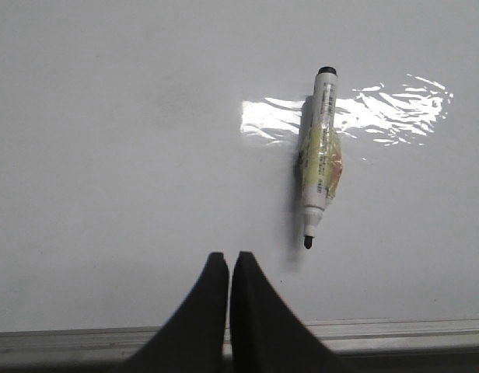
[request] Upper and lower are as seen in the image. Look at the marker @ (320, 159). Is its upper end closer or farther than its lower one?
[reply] Farther.
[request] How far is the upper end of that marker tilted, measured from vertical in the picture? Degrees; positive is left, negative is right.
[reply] -6
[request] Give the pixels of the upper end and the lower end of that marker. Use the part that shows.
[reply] (329, 67) and (310, 248)
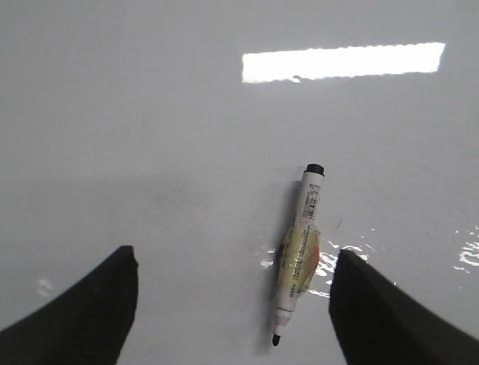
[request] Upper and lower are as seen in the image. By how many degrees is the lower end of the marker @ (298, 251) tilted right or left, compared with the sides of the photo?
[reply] Left by 12 degrees.
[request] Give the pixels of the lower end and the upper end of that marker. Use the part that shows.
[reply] (277, 346) and (318, 164)
